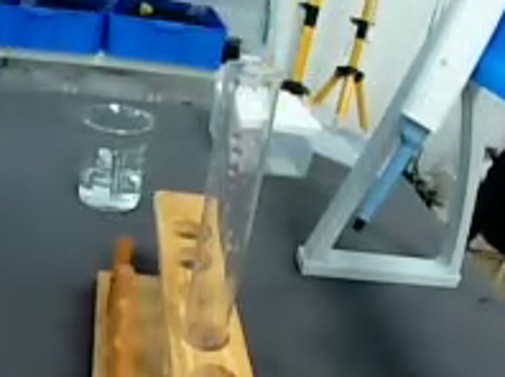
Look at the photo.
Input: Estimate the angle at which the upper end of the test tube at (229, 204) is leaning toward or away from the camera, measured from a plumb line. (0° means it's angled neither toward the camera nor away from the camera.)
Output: toward by 2 degrees
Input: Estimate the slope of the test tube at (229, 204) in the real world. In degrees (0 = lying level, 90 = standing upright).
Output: 88 degrees
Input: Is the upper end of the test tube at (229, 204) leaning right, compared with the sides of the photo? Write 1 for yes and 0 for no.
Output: 1
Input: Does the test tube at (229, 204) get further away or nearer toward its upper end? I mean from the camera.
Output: nearer
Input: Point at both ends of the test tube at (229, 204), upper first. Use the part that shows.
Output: (256, 59) and (200, 348)
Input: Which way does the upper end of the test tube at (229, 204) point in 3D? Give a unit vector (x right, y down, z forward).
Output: (0.19, -0.87, -0.45)
